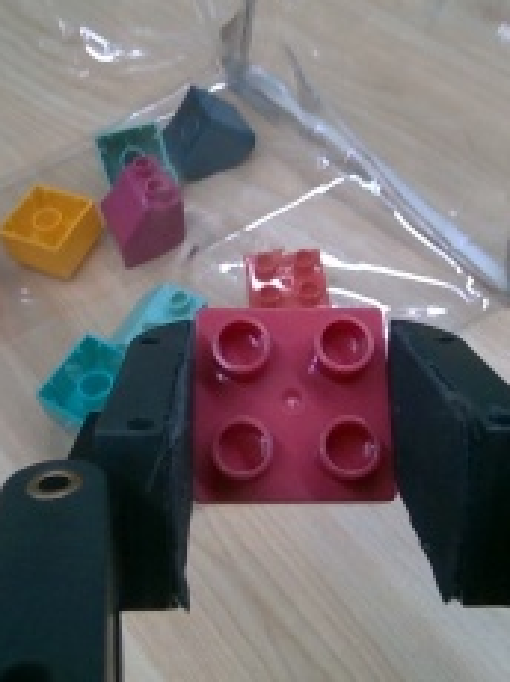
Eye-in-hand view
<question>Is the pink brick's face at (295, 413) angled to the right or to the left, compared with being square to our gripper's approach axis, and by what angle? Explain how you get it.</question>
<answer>Normal (right, down, forward): x=-0.03, y=-0.27, z=-0.96
Fingers: x=-0.03, y=-0.32, z=0.95
Result: Left by 4 degrees</answer>
